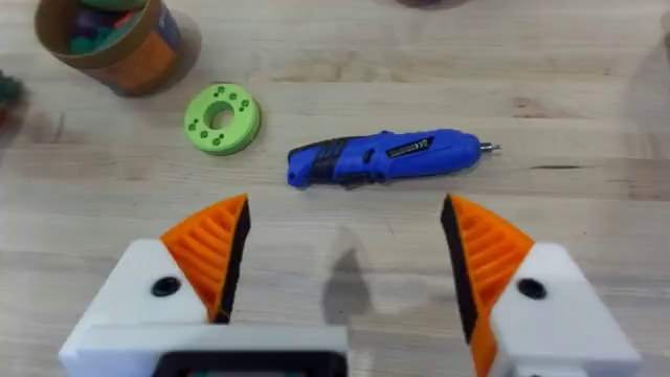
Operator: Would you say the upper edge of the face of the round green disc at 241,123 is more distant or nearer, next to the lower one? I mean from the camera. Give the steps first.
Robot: Normal (right, down, forward): [-0.13, -0.29, -0.95]
Result: More distant.
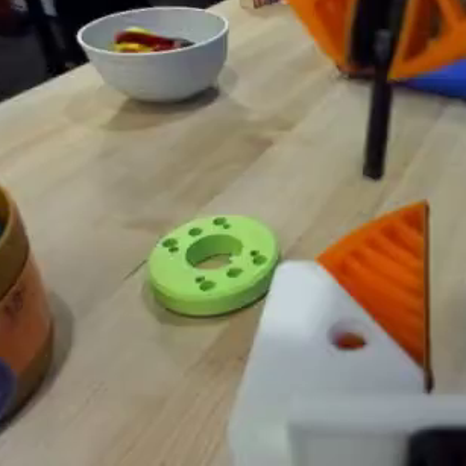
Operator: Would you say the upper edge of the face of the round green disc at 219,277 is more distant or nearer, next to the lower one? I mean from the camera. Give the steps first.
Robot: Normal (right, down, forward): [-0.16, -0.77, -0.62]
Result: More distant.
